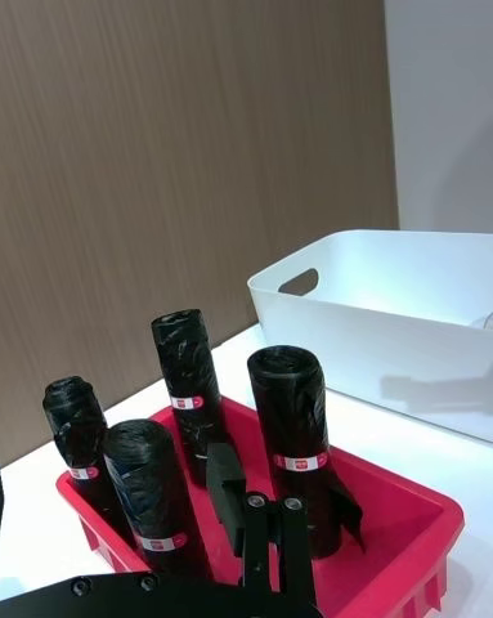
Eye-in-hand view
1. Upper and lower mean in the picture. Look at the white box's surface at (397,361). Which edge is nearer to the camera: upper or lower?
Upper
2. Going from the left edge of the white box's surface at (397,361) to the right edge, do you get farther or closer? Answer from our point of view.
Closer
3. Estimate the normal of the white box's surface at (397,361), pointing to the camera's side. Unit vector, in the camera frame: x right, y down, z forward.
x=-0.67, y=0.47, z=-0.57
